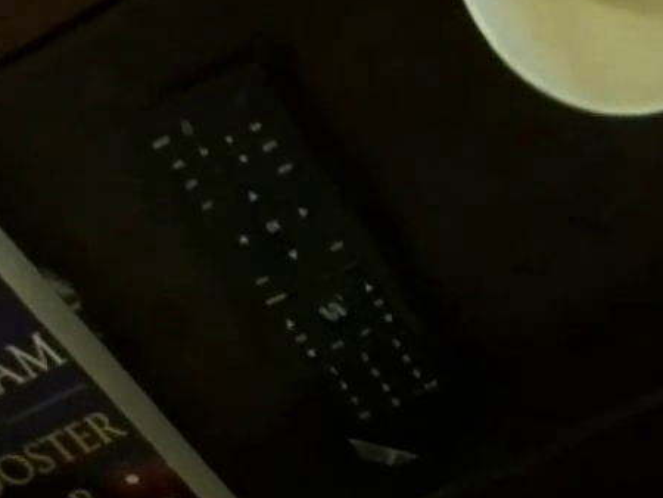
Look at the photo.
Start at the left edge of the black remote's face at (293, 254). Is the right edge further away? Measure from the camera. No.
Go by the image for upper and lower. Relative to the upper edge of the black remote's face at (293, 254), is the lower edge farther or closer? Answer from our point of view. Farther.
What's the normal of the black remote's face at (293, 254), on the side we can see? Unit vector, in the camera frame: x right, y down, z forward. x=-0.19, y=0.39, z=-0.90
